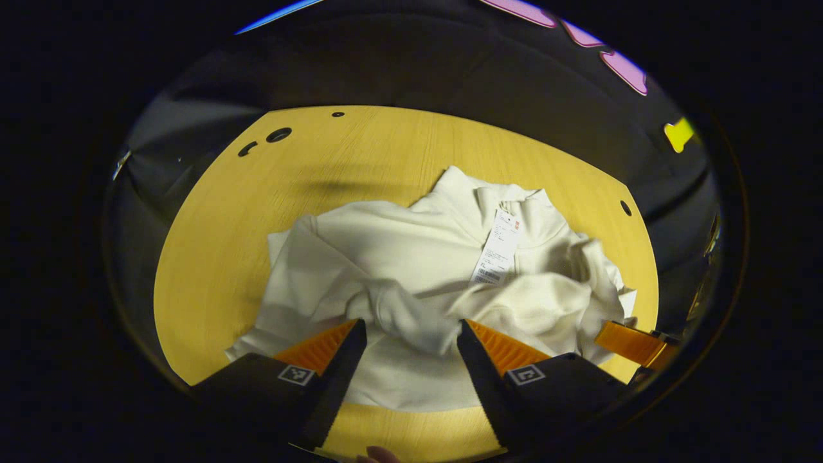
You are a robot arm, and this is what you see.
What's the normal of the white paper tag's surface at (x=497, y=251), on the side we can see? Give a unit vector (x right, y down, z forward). x=0.13, y=-0.36, z=-0.92
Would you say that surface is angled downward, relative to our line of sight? no
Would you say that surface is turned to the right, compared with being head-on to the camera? yes
